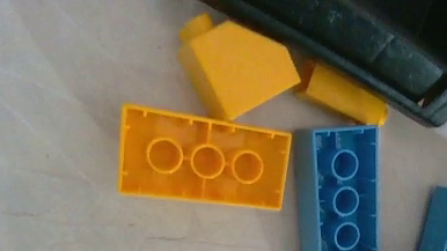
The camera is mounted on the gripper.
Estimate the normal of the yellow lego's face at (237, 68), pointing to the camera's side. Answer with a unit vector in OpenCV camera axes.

(0.23, -0.01, -0.97)

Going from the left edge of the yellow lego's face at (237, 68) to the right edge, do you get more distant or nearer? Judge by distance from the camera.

more distant

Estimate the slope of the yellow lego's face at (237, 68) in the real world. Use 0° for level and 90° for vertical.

0 degrees

